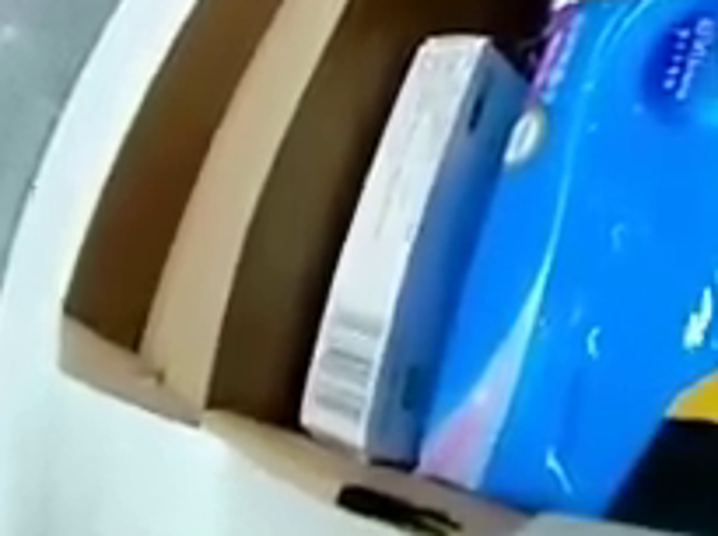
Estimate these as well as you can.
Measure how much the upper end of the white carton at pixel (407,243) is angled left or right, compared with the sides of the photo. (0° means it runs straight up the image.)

18 degrees right.

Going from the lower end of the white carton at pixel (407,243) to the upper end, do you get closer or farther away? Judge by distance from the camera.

Farther away.

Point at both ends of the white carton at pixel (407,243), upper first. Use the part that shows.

(486,40) and (350,452)

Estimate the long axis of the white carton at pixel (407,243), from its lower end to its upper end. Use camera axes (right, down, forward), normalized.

x=0.37, y=-0.91, z=0.18

